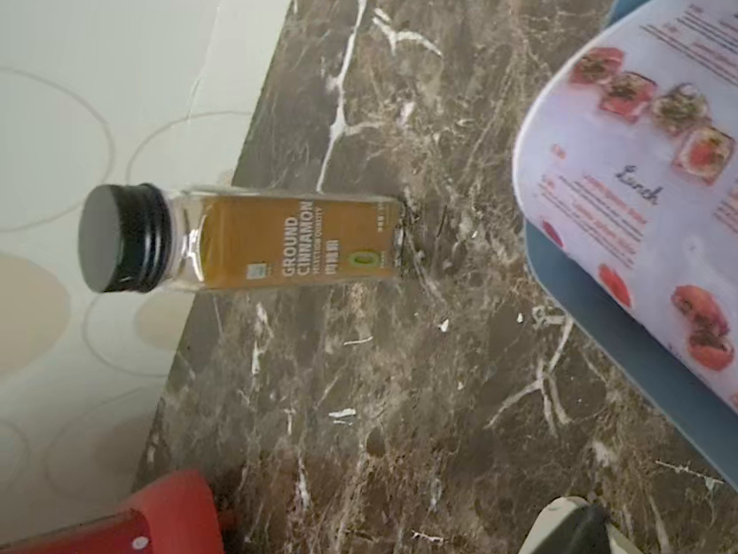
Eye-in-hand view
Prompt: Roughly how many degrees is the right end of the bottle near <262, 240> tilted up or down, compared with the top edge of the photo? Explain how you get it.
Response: Ends: right <402, 243>; left <78, 237>
Result: 1° down.

